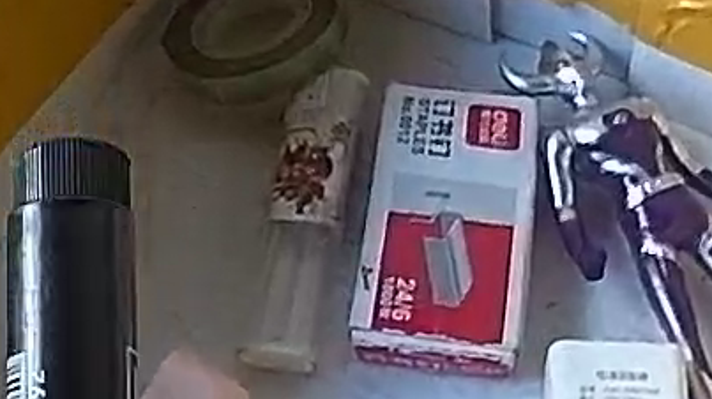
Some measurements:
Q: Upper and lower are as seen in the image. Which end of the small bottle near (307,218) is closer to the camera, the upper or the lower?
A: The lower end
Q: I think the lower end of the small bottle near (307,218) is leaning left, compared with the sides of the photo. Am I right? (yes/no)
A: Yes
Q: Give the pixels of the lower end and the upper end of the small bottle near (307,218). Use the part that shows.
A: (278,373) and (333,64)
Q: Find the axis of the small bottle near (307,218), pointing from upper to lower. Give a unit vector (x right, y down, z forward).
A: x=-0.15, y=0.89, z=-0.42
